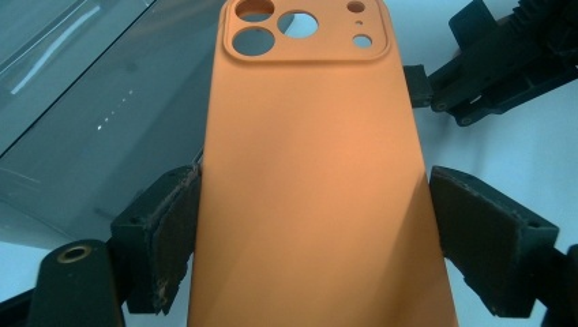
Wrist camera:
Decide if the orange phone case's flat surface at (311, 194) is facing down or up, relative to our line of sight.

Up

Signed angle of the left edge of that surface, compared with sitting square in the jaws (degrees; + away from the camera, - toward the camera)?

0

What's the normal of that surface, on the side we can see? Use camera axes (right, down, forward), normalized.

[0.01, -0.37, -0.93]

